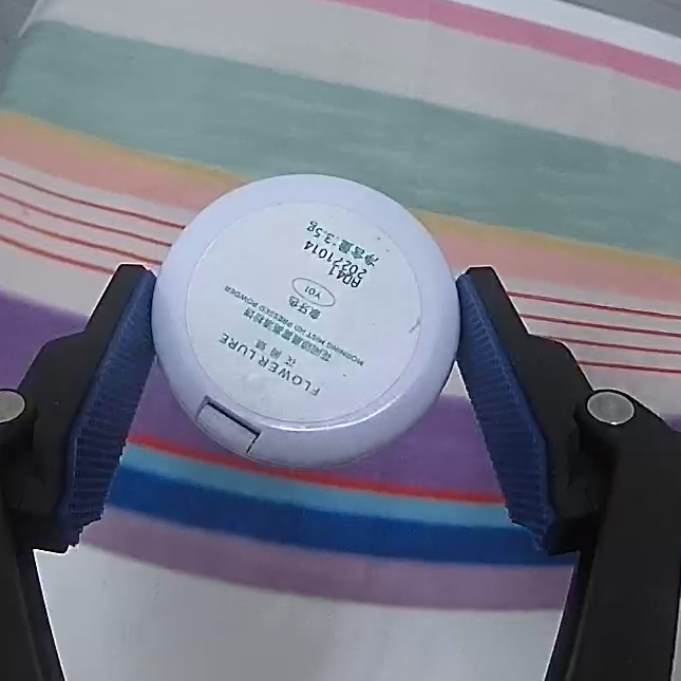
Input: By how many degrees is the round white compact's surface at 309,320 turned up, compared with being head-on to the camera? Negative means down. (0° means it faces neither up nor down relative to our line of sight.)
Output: 16
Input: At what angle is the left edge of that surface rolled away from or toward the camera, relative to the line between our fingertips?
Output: toward the camera by 1°
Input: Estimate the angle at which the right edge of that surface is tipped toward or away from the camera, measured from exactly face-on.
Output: away from the camera by 3°
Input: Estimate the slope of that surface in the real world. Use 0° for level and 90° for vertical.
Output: 8°
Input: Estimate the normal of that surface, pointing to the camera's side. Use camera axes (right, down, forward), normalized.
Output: [0.09, -0.24, -0.97]
